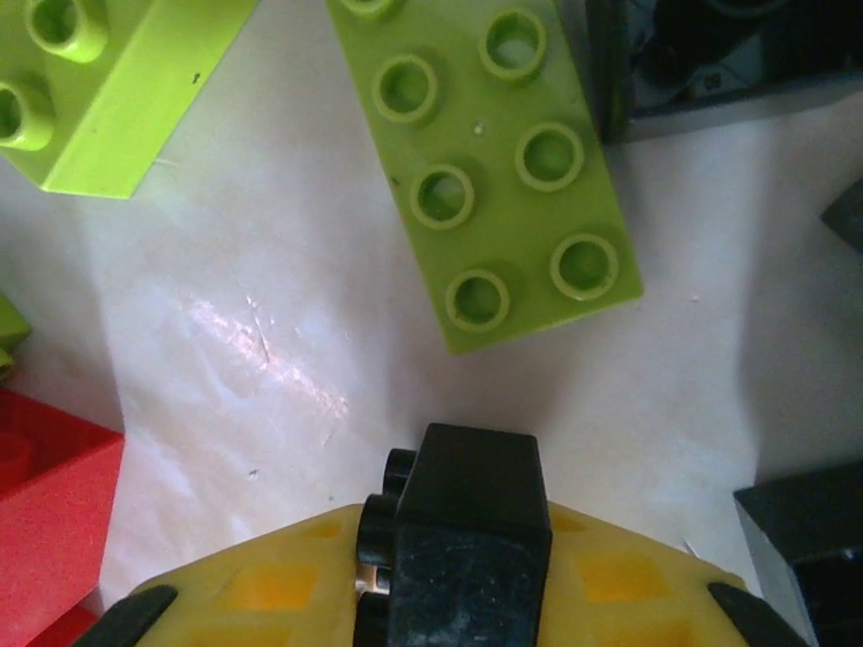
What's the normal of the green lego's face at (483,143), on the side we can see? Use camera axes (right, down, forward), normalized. x=-0.21, y=0.17, z=-0.96
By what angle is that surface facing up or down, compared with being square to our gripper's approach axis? Up by 15°.
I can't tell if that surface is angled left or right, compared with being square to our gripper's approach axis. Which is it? Left.
